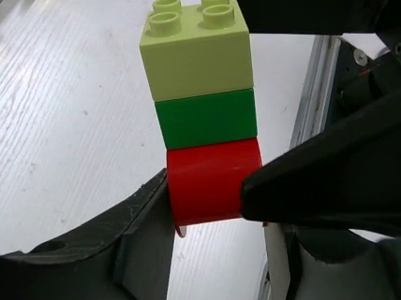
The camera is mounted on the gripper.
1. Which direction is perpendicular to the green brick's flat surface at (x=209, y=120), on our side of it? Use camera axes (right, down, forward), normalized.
[0.03, 0.60, -0.80]
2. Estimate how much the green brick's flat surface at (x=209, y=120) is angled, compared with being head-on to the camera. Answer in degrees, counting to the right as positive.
3
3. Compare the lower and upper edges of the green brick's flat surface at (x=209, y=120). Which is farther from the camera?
the lower edge
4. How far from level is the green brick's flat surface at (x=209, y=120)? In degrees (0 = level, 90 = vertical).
54°
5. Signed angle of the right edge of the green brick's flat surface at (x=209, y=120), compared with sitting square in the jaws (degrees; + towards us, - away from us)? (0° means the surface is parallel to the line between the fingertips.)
-6
